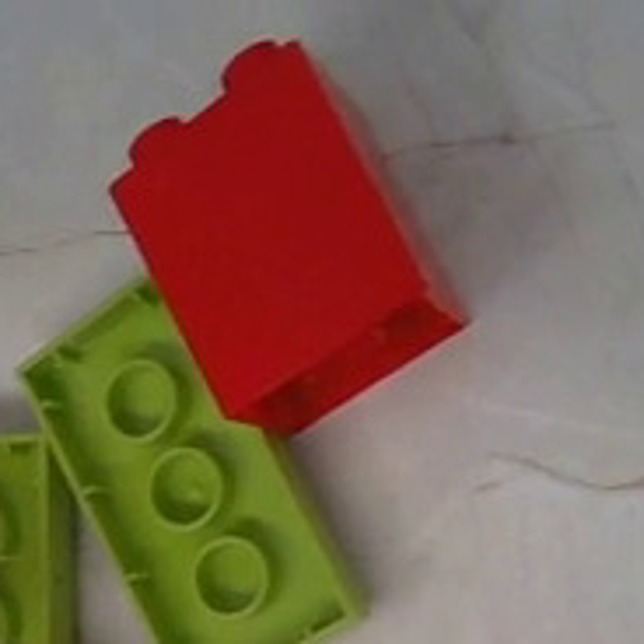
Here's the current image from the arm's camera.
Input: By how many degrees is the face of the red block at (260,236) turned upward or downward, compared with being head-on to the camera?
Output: upward by 13°
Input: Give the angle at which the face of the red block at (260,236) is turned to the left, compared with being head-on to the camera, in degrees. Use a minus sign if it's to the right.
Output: 19
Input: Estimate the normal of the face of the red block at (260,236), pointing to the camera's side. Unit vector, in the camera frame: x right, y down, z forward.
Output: x=-0.27, y=-0.16, z=-0.95
